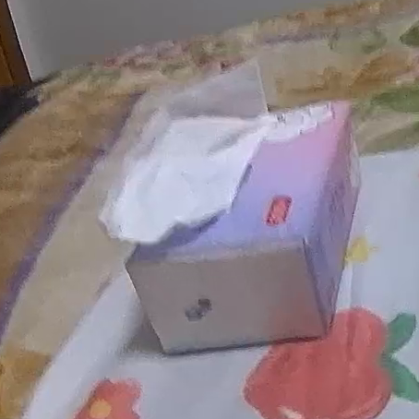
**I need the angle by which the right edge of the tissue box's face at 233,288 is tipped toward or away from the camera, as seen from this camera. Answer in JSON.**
{"direction": "toward", "degrees": 17}

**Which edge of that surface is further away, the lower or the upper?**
The lower edge

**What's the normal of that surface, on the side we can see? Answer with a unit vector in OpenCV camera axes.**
x=-0.28, y=0.48, z=-0.83

